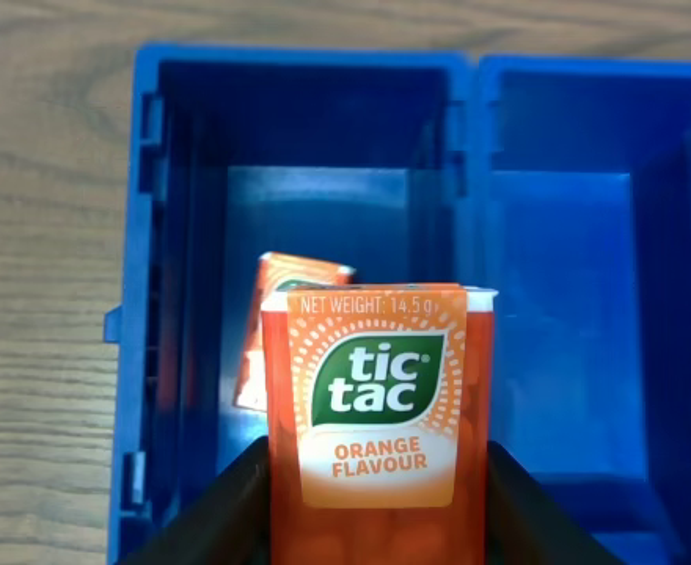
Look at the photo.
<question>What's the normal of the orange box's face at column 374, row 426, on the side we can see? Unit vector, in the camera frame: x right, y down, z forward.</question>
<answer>x=-0.06, y=0.03, z=-1.00</answer>
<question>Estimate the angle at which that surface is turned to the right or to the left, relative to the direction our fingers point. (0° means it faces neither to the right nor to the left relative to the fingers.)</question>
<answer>3° to the right.</answer>
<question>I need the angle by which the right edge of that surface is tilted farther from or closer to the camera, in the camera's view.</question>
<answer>0°.</answer>
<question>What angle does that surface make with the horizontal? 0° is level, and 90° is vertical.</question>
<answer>10°.</answer>
